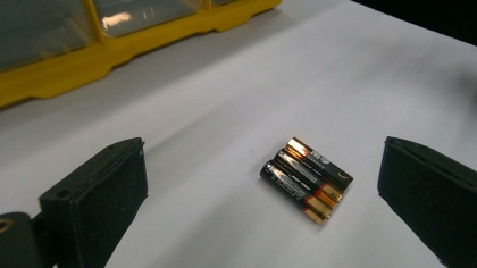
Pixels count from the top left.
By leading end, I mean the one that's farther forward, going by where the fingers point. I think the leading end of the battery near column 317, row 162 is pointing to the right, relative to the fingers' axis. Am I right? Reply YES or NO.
NO
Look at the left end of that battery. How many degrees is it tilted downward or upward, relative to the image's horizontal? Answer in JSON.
{"direction": "up", "degrees": 37}
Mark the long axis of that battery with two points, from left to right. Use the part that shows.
column 288, row 141 and column 348, row 185
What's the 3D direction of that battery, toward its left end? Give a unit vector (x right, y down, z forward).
[-0.75, -0.59, 0.30]
